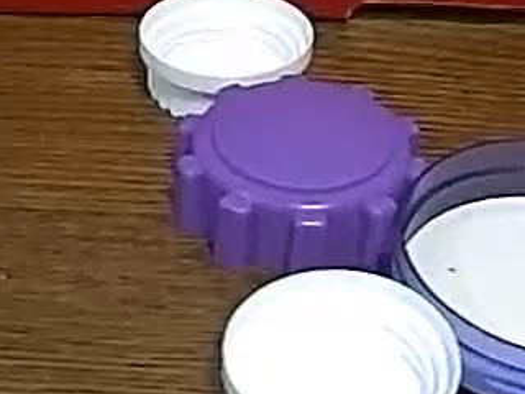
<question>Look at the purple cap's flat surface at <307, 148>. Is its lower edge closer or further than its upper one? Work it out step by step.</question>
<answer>Normal (right, down, forward): [0.05, -0.77, -0.64]
Result: closer</answer>
